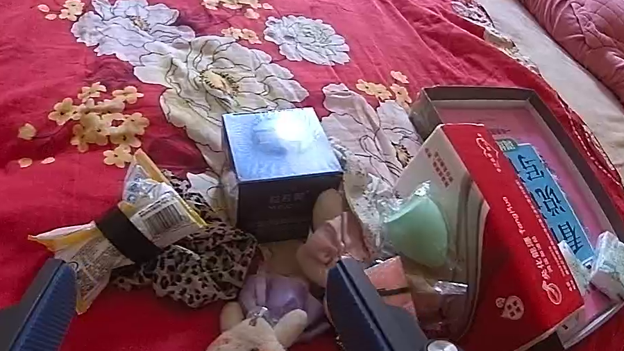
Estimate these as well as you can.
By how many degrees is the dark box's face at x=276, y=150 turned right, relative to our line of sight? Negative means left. 9
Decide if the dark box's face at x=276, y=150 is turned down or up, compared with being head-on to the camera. up
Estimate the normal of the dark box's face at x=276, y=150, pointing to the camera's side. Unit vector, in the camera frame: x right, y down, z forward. (0.17, -0.67, -0.72)
